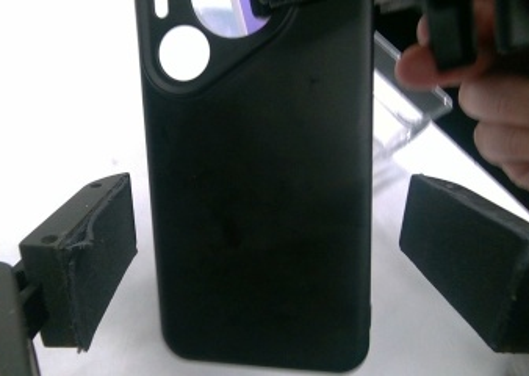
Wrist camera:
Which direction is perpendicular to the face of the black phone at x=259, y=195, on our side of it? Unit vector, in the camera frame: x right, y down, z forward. (-0.07, 0.14, -0.99)
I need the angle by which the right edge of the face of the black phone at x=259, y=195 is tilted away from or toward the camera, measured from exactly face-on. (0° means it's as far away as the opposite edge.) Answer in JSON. {"direction": "toward", "degrees": 5}
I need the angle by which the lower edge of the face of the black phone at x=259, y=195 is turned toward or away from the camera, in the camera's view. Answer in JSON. {"direction": "away", "degrees": 9}
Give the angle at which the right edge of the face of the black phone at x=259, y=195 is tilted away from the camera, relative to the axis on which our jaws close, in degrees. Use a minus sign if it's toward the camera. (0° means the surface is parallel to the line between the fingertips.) -9
